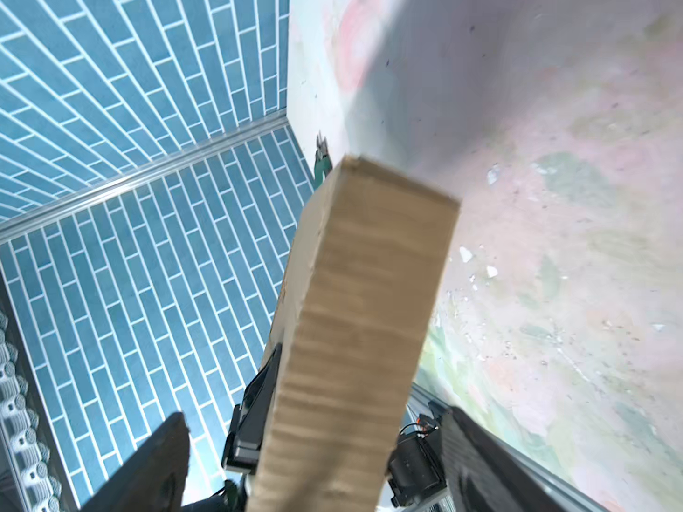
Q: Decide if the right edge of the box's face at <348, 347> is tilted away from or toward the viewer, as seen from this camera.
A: away
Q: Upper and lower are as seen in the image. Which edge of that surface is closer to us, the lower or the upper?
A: upper
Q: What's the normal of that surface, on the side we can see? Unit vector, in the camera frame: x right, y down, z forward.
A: (0.23, 0.14, -0.96)
